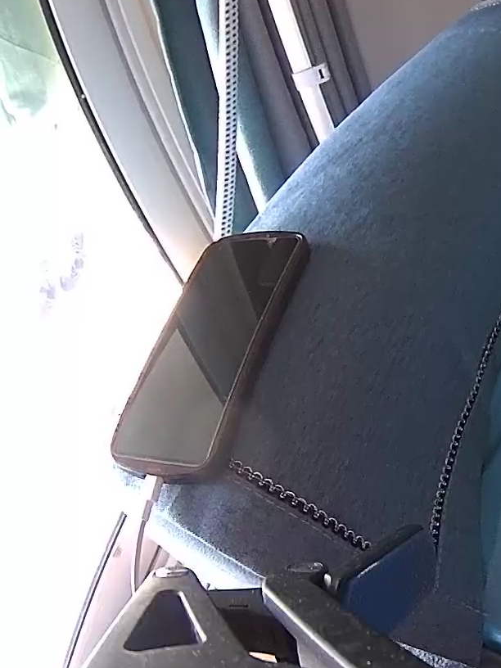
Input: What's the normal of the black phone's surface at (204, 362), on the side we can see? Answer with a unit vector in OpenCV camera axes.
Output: x=-0.36, y=-0.65, z=-0.67
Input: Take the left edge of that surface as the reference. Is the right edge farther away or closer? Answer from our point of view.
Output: Closer.
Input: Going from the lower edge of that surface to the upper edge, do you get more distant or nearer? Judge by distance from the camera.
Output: More distant.
